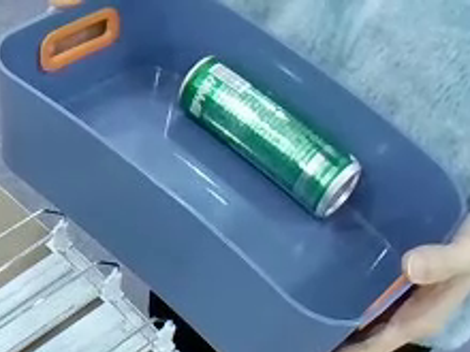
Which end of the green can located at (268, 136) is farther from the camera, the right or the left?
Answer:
left
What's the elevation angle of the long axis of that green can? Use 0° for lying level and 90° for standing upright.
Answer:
1°
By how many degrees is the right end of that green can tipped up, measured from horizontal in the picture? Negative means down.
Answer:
-37
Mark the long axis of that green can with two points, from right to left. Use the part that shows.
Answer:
(347, 199) and (185, 77)
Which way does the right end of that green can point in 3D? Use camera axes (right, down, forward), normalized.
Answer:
x=0.76, y=0.59, z=-0.28
